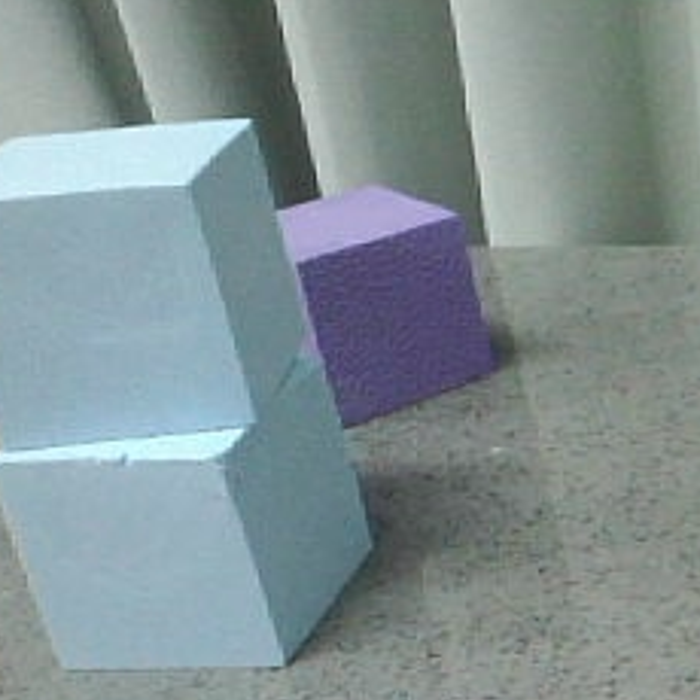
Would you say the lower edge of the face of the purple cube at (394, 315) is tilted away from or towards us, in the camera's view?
Away from us
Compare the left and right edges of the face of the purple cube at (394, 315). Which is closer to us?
The left edge
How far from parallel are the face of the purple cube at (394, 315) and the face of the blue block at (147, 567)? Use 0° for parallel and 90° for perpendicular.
51 deg
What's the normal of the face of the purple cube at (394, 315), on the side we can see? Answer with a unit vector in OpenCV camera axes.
(0.45, 0.20, -0.87)
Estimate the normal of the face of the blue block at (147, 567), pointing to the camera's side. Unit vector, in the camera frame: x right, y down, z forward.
(-0.39, 0.40, -0.83)
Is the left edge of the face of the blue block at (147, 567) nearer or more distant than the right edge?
More distant
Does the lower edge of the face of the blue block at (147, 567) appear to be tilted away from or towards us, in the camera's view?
Away from us
